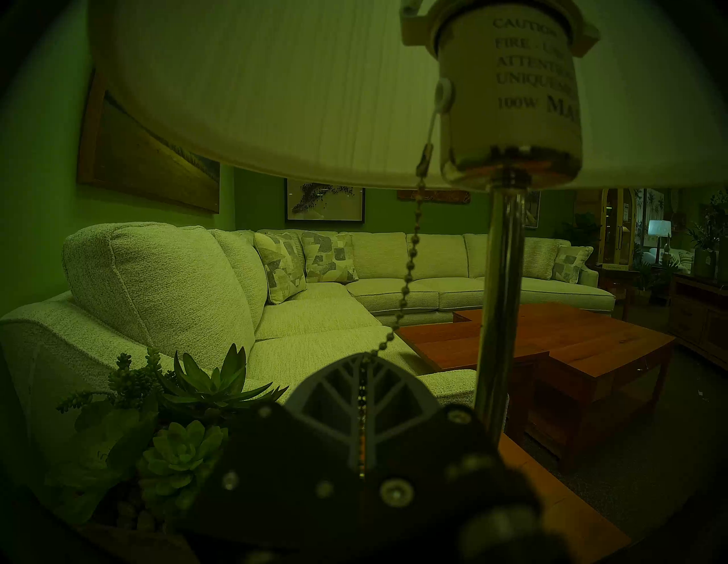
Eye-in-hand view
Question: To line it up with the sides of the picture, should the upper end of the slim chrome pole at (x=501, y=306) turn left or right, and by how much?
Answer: turn it left by 6°

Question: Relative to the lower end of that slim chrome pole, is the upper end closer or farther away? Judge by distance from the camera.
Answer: closer

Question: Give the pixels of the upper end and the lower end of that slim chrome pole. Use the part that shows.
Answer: (x=510, y=170) and (x=483, y=443)

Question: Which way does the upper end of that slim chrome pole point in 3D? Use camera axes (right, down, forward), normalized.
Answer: x=0.02, y=-0.99, z=-0.13

